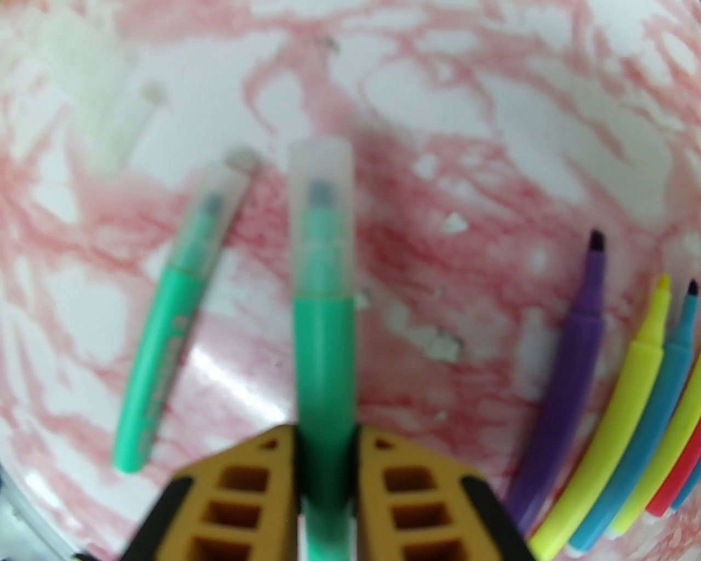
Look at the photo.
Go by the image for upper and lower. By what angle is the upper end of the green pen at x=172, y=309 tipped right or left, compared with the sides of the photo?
20° right
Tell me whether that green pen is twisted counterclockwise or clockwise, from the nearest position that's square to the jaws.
clockwise
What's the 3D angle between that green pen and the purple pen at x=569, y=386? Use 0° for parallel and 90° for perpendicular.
17°
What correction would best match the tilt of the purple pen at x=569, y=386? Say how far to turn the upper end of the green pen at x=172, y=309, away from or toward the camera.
turn it 6° away from the camera
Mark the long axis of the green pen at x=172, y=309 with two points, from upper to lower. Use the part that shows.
x=242, y=148 and x=125, y=472
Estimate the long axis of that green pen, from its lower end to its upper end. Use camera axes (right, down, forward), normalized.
x=0.42, y=-0.91, z=-0.04
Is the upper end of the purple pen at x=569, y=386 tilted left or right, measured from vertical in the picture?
right
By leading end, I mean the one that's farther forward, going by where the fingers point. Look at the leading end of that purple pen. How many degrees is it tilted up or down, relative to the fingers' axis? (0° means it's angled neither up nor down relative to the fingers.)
64° up
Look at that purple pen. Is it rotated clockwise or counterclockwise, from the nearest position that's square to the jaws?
clockwise
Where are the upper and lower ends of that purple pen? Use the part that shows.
x=595, y=230 and x=509, y=531
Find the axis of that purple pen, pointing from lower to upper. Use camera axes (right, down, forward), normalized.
x=0.14, y=-0.99, z=-0.06
